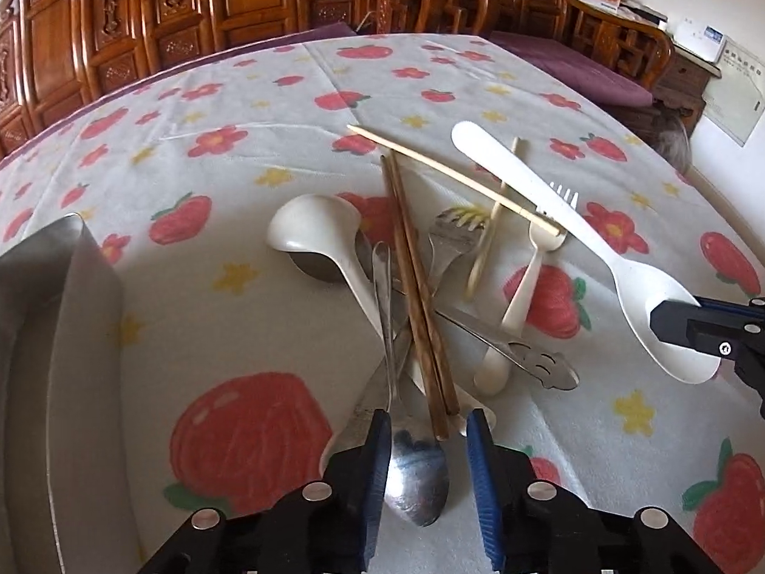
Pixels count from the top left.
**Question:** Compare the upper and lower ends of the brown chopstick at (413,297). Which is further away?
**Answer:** the upper end

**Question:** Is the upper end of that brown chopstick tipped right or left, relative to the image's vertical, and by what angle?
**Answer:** 11 degrees left

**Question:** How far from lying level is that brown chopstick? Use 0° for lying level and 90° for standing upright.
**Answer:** 5 degrees

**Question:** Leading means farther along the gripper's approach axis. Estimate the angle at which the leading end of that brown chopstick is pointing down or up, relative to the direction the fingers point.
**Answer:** 38 degrees up

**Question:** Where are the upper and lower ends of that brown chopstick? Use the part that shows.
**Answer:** (385,155) and (442,439)

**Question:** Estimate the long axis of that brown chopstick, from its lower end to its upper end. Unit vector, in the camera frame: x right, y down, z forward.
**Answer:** [-0.10, -0.72, 0.69]

